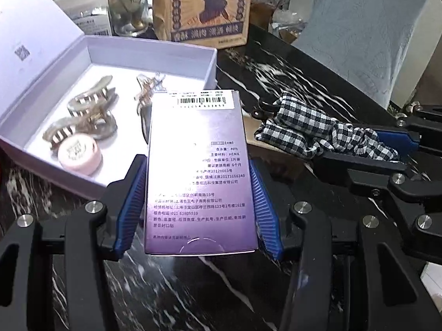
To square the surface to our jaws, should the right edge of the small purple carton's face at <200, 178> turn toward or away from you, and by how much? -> 0°.
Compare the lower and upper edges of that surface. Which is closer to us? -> Lower.
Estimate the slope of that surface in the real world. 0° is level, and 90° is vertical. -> 9°.
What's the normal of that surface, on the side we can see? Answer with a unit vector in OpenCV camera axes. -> (0.11, -0.36, -0.92)
